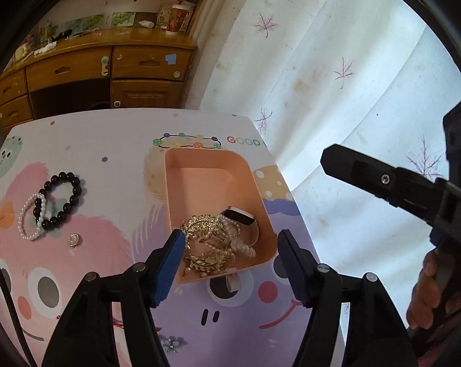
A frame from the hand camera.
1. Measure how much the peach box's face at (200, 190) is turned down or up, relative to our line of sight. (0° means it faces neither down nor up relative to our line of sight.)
32° up
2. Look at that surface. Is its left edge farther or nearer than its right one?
nearer
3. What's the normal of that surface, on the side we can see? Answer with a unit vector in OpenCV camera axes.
(0.39, -0.54, -0.75)
